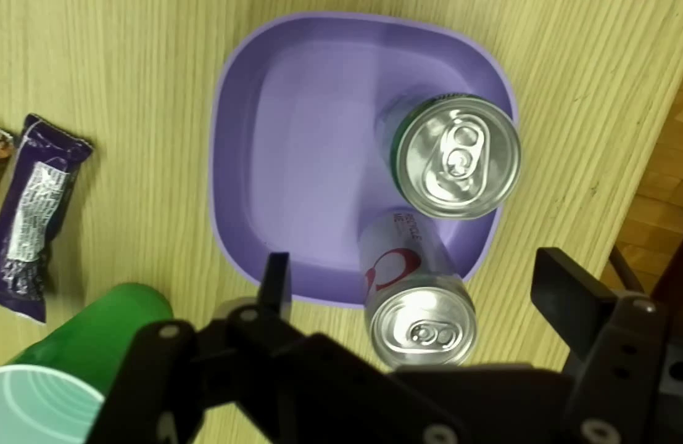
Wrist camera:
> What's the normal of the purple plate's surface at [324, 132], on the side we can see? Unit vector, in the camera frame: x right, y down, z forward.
(-0.01, 0.35, -0.94)
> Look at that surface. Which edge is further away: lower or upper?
lower
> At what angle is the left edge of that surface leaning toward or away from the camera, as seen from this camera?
away by 2 degrees
